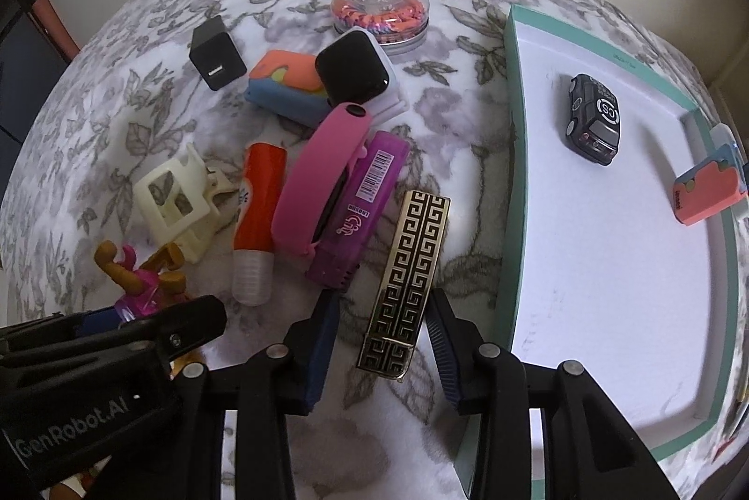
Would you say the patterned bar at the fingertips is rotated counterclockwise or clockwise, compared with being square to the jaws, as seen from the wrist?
clockwise
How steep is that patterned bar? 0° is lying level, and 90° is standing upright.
2 degrees
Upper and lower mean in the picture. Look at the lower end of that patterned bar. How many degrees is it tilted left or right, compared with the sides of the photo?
left by 16 degrees
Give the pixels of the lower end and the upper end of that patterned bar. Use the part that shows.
378,375 and 430,193
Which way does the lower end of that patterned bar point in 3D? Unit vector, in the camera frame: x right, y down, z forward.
[-0.29, 0.95, -0.14]
